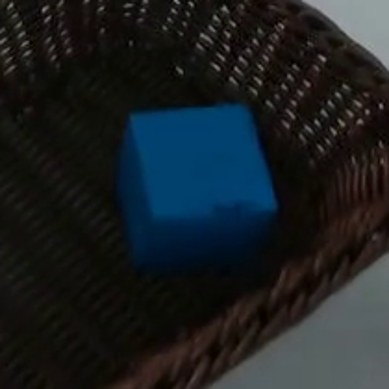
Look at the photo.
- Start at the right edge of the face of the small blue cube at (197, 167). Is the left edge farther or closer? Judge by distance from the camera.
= closer
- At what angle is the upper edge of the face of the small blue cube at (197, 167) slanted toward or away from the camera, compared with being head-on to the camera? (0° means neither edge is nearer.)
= 30 degrees away from the camera
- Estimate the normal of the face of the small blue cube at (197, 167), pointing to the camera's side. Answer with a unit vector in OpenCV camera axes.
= (0.21, -0.47, -0.86)
